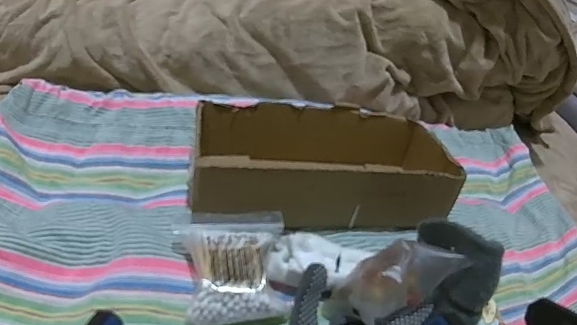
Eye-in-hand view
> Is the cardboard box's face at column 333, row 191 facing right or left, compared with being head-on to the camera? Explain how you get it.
Normal (right, down, forward): (0.17, 0.57, -0.80)
Result: right
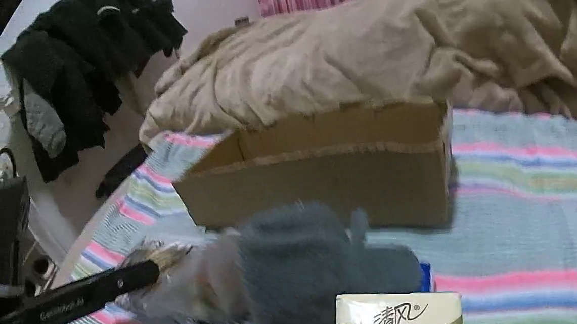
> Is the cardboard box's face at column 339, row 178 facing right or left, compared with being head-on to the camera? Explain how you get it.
Normal (right, down, forward): (-0.41, 0.51, -0.76)
Result: left
